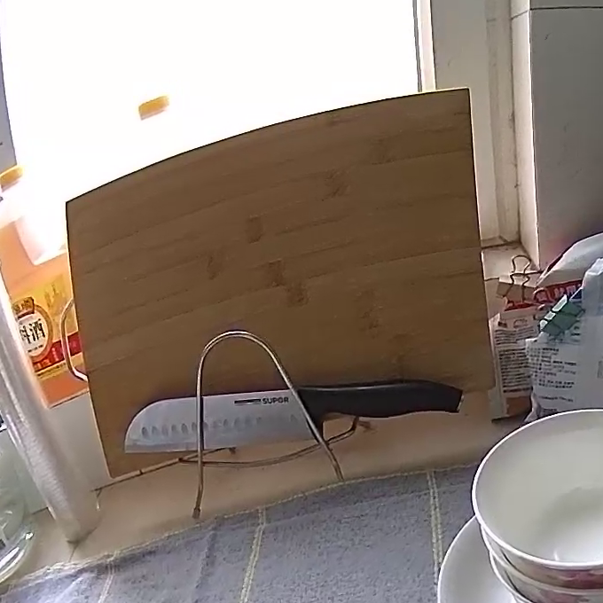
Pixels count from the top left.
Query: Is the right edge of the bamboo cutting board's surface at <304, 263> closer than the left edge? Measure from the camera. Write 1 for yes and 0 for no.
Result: 1
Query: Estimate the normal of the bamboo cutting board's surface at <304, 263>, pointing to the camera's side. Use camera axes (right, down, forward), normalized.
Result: (-0.21, 0.02, -0.98)
